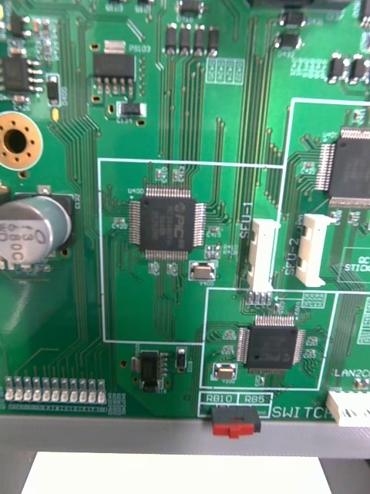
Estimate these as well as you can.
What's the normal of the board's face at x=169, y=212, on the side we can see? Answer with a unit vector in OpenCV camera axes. [0.03, 0.27, -0.96]
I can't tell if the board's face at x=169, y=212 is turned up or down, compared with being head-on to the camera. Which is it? Down
